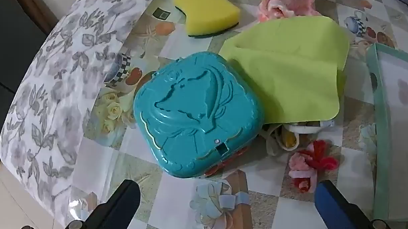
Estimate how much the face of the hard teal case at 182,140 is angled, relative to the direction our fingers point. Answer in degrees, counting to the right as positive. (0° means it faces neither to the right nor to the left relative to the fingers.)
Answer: -3
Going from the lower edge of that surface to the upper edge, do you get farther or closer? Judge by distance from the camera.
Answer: farther
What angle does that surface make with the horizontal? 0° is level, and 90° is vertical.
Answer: 5 degrees
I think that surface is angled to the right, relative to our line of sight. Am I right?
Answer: no
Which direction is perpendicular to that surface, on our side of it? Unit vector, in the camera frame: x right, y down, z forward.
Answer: (-0.13, -0.31, -0.94)
